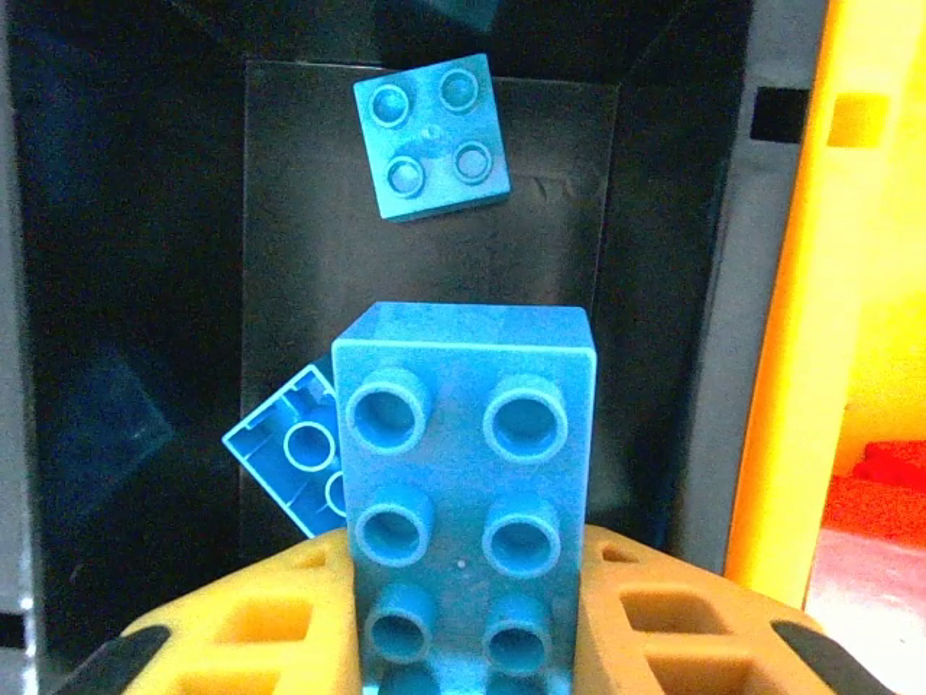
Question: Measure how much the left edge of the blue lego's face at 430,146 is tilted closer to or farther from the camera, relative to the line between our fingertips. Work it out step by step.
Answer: Normal (right, down, forward): x=-0.13, y=0.20, z=-0.97
Line between the fingertips: x=1.00, y=-0.01, z=0.00
Result: Farther from the camera by 8 deg

